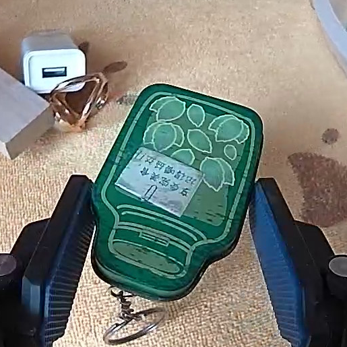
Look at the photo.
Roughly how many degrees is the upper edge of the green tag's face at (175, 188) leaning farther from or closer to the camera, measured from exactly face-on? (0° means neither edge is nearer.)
26 deg farther from the camera
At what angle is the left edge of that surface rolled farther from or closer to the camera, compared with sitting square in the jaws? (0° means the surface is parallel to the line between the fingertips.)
4 deg closer to the camera
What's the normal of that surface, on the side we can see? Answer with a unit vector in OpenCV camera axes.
[0.08, -0.47, -0.88]
